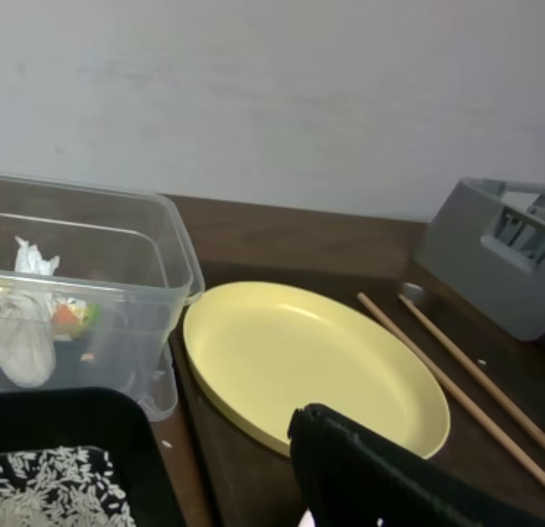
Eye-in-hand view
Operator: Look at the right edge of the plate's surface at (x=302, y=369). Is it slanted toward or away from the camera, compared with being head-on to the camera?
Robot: away from the camera
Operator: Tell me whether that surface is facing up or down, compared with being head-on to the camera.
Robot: up
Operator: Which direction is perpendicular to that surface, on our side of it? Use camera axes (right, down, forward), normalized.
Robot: x=0.32, y=-0.83, z=-0.45
